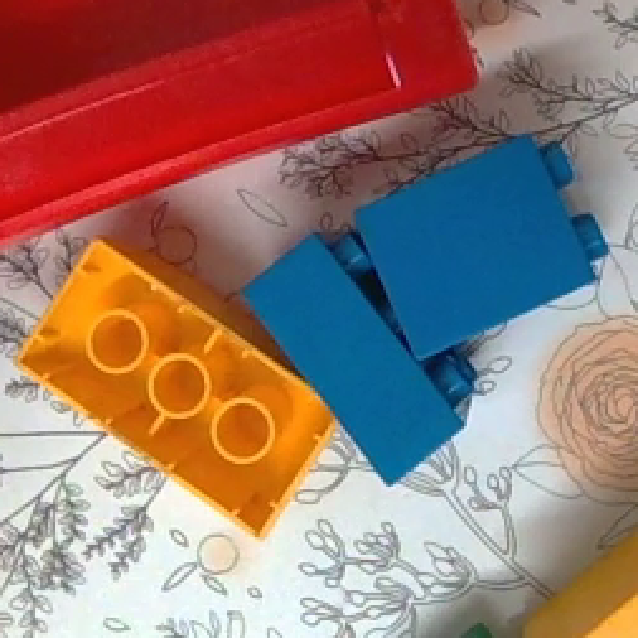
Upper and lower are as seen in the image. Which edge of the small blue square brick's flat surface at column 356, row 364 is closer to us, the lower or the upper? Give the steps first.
Normal (right, down, forward): [-0.21, 0.10, -0.97]
Result: Upper.
